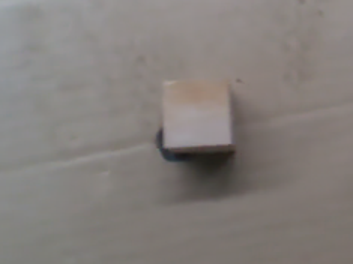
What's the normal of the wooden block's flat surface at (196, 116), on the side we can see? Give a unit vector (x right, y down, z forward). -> [-0.14, -0.18, -0.97]
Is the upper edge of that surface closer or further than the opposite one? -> further
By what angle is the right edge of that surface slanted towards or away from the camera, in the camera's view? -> towards the camera by 7 degrees
